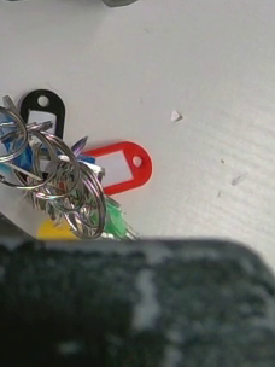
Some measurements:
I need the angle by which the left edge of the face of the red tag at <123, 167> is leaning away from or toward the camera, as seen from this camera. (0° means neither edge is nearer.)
Toward by 17 degrees.
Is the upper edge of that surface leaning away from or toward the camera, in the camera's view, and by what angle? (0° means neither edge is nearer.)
Away by 7 degrees.
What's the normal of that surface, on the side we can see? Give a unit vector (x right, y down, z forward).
(0.31, -0.09, -0.95)
